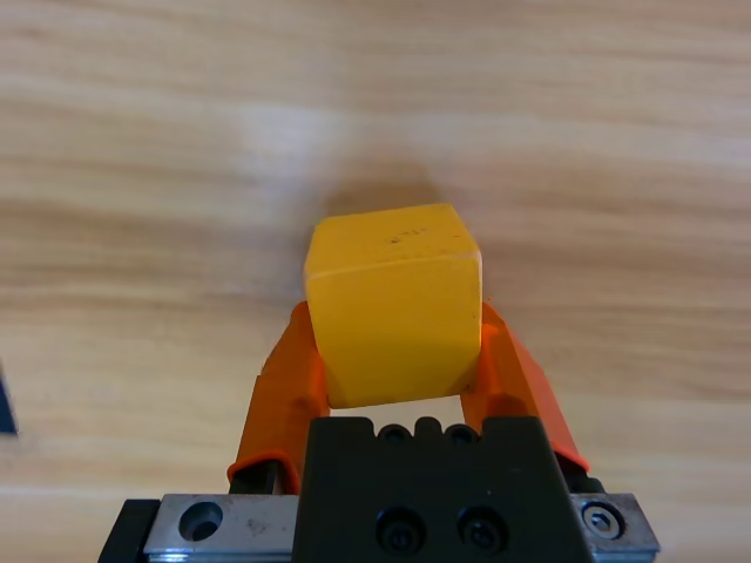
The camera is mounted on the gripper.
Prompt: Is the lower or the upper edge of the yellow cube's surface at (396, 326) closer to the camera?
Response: The upper edge.

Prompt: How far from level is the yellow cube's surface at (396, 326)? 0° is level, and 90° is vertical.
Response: 2 deg.

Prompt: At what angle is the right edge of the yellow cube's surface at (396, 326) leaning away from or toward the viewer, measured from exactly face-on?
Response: 4 deg away from the viewer.

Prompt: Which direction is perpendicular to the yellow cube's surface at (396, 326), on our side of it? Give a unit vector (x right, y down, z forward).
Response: [0.02, 0.44, -0.90]

